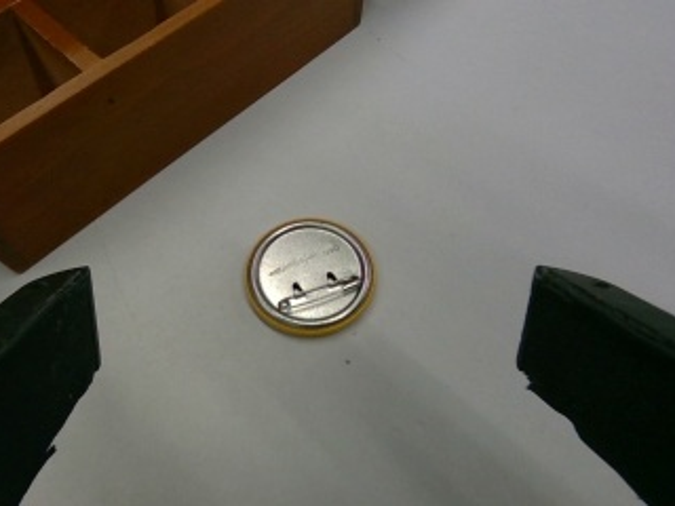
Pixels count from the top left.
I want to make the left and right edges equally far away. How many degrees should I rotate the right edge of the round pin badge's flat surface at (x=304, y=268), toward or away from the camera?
turn it toward the camera by 1 degree
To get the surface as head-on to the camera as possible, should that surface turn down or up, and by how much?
turn it down by 30 degrees
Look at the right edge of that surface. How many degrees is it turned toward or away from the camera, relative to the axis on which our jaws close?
toward the camera by 4 degrees
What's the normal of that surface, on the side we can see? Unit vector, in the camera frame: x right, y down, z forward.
[0.07, -0.53, -0.85]
